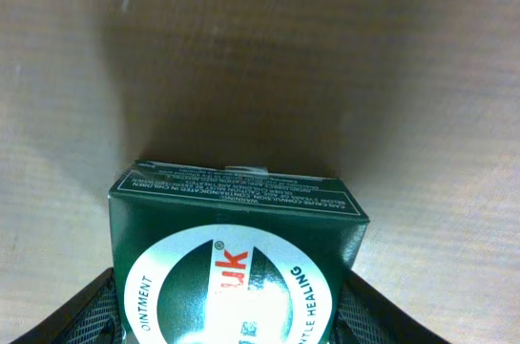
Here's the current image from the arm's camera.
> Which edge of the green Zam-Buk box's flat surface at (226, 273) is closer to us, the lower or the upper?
Upper
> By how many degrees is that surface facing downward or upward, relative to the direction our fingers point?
Up by 6°
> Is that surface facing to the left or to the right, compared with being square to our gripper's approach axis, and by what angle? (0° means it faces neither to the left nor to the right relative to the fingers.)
Left by 3°
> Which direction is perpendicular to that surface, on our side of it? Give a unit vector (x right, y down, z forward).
[0.07, 0.34, -0.94]
